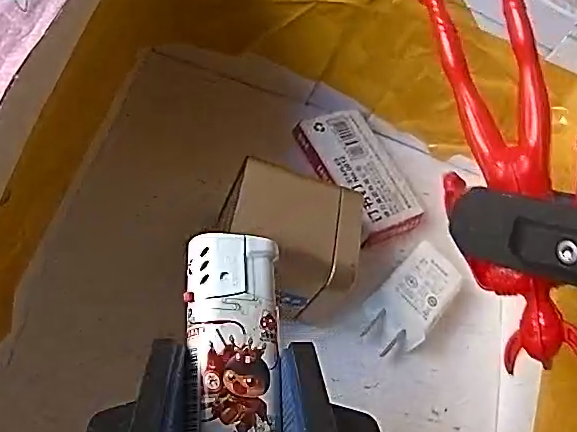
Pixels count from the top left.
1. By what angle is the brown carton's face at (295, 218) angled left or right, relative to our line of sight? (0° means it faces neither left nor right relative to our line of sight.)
22 degrees right
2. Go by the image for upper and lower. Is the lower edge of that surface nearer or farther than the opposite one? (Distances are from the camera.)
nearer
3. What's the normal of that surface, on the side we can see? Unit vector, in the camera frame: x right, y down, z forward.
x=0.32, y=-0.48, z=-0.82
